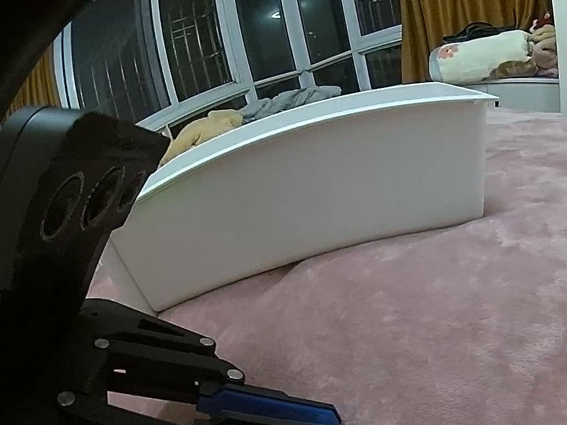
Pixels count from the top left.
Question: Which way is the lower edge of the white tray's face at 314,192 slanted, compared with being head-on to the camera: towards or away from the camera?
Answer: Away from the camera

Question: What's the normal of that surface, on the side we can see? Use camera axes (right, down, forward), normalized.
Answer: x=-0.11, y=0.47, z=-0.88

